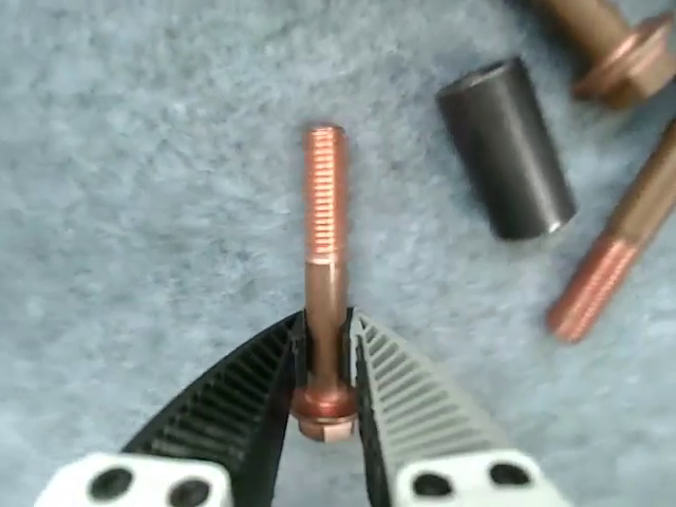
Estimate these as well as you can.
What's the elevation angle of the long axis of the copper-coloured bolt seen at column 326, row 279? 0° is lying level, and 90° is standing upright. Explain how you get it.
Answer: Ends: upper column 329, row 125; lower column 323, row 441
Axis, lower to upper (right, down, forward): (0.02, -0.95, -0.30)
Up: (-0.04, 0.34, -0.94)
Result: 2 deg
